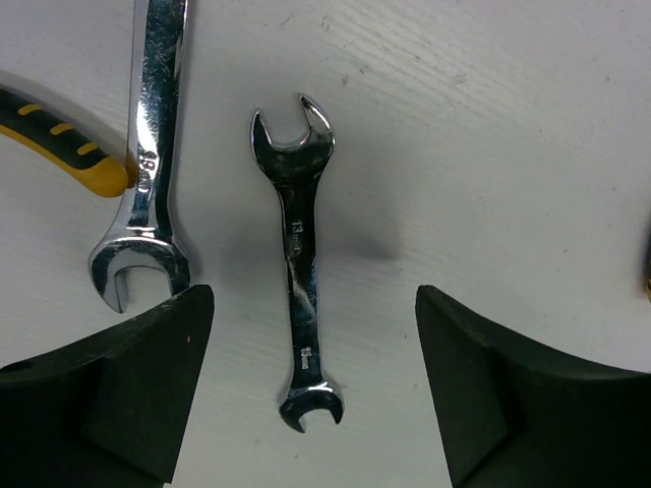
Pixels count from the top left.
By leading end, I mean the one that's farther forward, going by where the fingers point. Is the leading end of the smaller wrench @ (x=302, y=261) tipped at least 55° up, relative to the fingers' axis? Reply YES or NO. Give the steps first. Ends: upper (x=292, y=95); lower (x=311, y=431)
Axis, lower to upper (right, down, forward): x=-0.02, y=-0.90, z=-0.43
Fingers: x=0.00, y=-0.77, z=0.64
Result: YES
